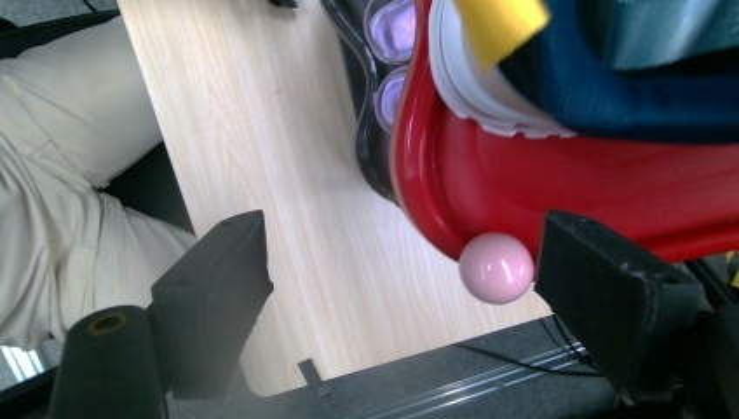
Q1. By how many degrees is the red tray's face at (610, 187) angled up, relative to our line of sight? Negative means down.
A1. -12

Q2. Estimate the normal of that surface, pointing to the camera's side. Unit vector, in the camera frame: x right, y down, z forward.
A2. (-0.42, 0.26, -0.87)

